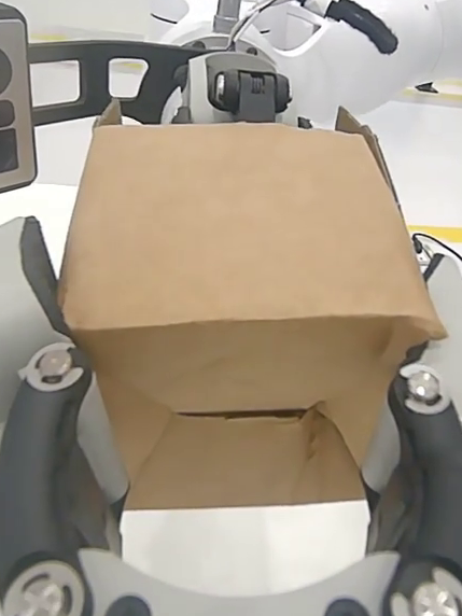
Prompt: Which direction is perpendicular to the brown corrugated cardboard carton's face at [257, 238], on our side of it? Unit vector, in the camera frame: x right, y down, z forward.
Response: [0.02, -0.54, -0.84]

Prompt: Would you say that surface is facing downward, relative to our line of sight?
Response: no

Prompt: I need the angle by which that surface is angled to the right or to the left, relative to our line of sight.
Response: to the right by 5 degrees

